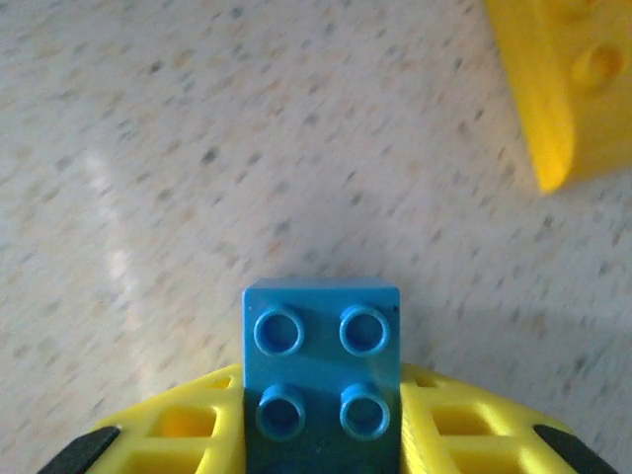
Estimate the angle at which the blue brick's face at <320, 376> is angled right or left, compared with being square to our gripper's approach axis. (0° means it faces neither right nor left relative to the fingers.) 1 degree left
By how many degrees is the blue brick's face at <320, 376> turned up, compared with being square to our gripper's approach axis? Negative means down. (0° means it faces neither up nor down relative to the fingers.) 28
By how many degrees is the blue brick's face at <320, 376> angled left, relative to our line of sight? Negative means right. 1
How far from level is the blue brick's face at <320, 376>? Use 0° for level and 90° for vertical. 3 degrees
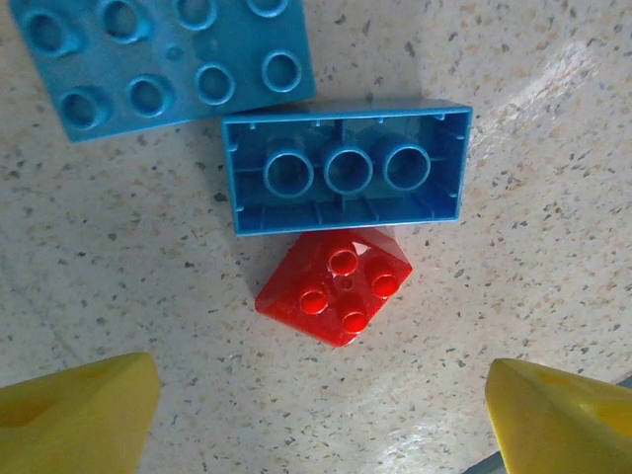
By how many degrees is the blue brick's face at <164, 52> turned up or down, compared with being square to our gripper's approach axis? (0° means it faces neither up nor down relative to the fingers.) 1 degree down
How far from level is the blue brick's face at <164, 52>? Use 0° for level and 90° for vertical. 2 degrees
